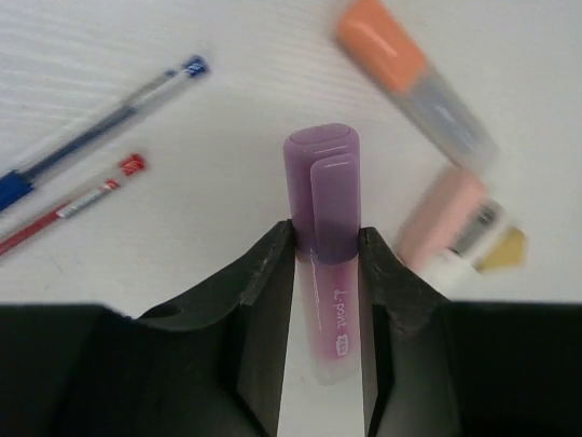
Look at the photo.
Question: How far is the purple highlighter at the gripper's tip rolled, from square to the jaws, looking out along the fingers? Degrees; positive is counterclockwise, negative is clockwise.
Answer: 2

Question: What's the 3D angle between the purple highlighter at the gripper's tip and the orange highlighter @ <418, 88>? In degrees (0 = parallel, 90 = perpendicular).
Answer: 40 deg.

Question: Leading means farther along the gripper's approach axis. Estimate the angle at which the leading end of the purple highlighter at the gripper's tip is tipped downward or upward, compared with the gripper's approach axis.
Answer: 73 deg upward.

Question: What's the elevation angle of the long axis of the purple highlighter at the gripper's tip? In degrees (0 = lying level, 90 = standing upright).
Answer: 12 deg.

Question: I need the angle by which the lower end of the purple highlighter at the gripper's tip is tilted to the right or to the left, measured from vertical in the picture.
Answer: 3 deg to the right.

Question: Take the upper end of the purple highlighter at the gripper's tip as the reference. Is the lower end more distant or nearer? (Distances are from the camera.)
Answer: More distant.

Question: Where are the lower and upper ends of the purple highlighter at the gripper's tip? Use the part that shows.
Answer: <335, 382> and <320, 125>

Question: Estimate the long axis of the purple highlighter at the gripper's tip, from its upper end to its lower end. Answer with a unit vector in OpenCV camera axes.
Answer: [0.09, 0.79, 0.61]

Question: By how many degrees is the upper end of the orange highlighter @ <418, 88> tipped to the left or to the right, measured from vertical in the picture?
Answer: 39 deg to the left.

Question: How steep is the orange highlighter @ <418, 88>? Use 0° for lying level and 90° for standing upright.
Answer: 9 deg.

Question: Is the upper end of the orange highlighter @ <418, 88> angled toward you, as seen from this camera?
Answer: Yes.

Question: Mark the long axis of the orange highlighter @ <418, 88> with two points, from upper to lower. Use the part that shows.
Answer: <349, 4> and <484, 170>

